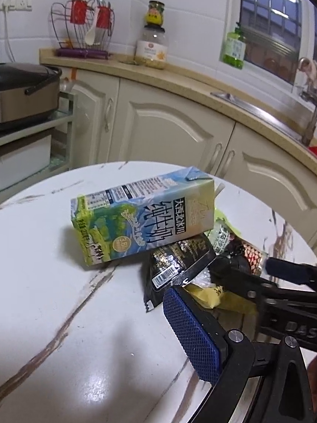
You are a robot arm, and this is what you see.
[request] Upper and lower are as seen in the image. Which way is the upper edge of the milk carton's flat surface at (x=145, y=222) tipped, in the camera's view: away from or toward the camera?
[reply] toward the camera
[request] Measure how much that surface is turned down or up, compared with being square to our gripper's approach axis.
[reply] 14 degrees down
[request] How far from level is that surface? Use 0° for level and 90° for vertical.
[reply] 74 degrees
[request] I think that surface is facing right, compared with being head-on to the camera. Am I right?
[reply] yes
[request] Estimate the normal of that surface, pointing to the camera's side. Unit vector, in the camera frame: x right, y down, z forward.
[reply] [0.33, 0.45, -0.83]
